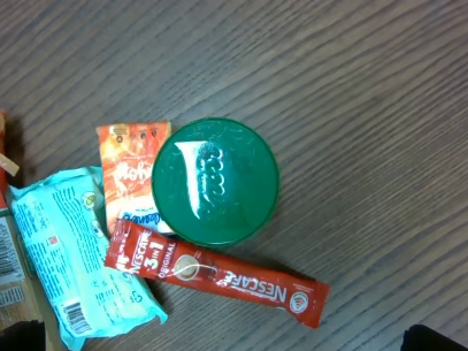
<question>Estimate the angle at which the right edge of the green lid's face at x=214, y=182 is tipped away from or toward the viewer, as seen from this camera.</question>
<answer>toward by 5 degrees</answer>
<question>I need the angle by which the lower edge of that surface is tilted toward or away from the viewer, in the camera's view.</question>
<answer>away by 3 degrees</answer>
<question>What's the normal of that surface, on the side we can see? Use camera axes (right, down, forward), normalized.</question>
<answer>[-0.04, 0.03, -1.00]</answer>
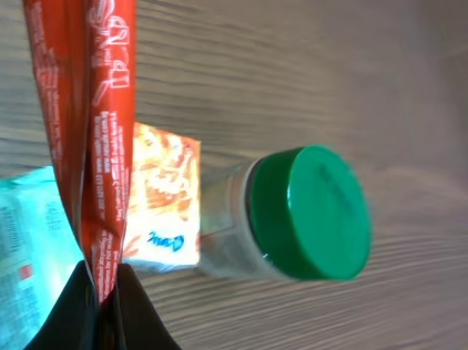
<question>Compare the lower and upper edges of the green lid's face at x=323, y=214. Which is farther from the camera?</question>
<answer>upper</answer>
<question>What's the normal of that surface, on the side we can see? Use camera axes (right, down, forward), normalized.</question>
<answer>[0.67, -0.19, -0.72]</answer>
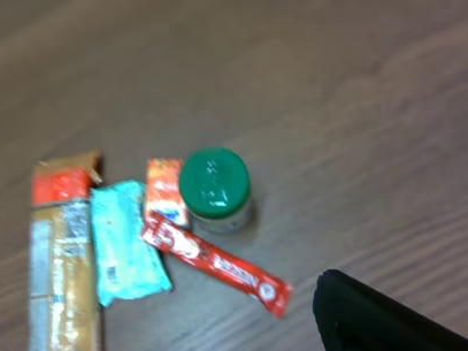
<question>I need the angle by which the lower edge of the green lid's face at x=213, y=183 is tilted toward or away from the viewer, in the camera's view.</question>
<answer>toward by 17 degrees</answer>
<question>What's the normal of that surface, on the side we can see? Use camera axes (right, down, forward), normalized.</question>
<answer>[-0.09, -0.30, -0.95]</answer>
